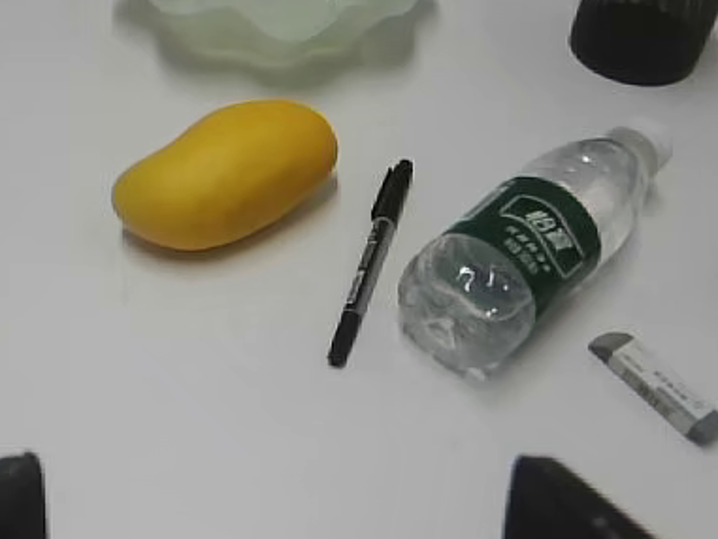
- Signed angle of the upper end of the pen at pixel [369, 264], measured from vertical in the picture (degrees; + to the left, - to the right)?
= -19
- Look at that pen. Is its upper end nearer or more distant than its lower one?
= More distant
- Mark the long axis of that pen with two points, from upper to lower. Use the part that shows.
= [405, 160] and [335, 366]
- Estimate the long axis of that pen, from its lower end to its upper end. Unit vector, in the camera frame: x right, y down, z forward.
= [0.25, -0.72, 0.65]
